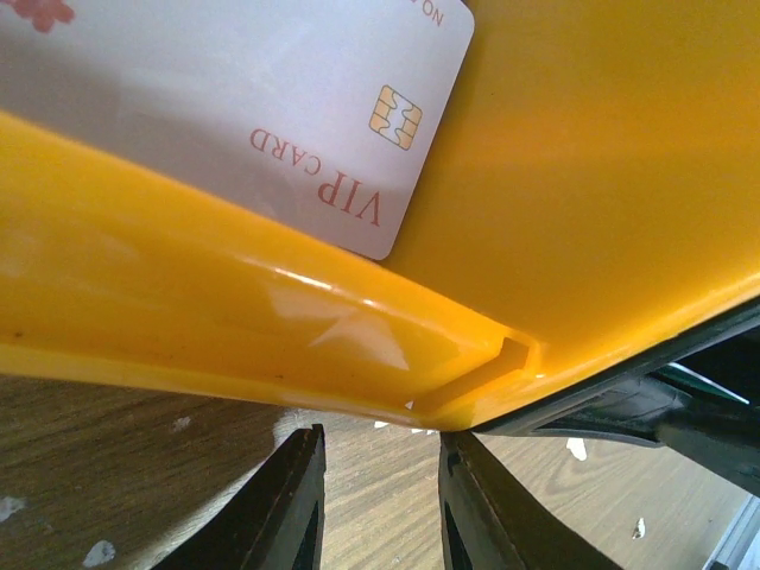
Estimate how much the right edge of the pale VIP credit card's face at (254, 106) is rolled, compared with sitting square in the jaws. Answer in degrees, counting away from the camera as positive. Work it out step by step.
Normal (right, down, forward): x=0.60, y=0.26, z=-0.75
Line between the fingertips: x=1.00, y=-0.01, z=0.00
Result: 37
